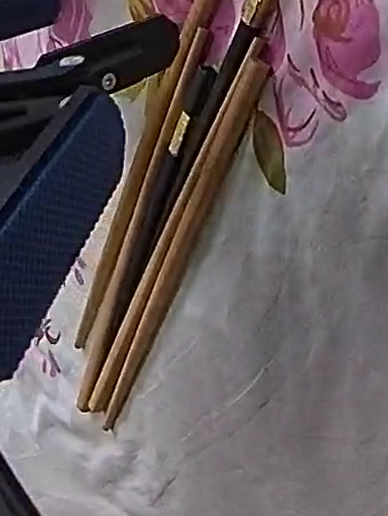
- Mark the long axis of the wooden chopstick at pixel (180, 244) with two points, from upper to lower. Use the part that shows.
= (260, 58) and (105, 428)
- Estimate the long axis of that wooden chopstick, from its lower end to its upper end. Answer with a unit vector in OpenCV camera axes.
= [0.32, -0.72, -0.61]
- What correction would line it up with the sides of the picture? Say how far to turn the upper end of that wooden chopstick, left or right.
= Turn it 23° left.
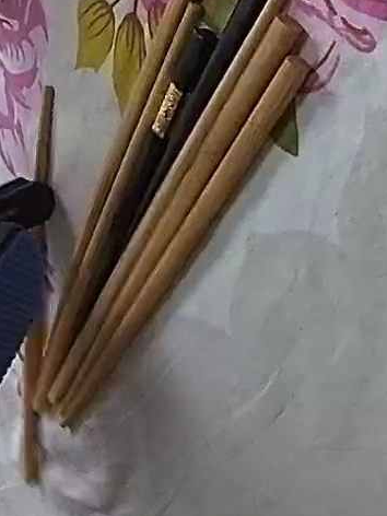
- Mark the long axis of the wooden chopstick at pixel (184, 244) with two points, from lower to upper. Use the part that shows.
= (65, 425) and (303, 60)
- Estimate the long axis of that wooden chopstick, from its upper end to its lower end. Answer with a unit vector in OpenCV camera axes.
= [-0.41, 0.60, 0.69]
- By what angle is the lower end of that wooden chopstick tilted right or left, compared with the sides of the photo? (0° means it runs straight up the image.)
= 33° left.
